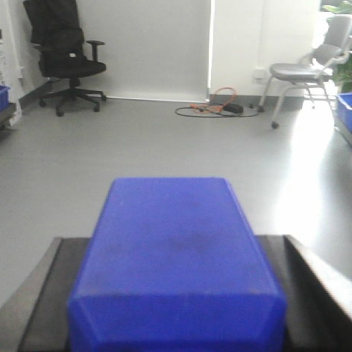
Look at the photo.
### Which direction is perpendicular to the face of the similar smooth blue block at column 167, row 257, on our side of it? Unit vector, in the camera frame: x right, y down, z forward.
(-0.03, -0.89, -0.45)

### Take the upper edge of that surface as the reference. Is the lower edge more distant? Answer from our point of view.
nope

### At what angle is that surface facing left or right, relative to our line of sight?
left by 3°

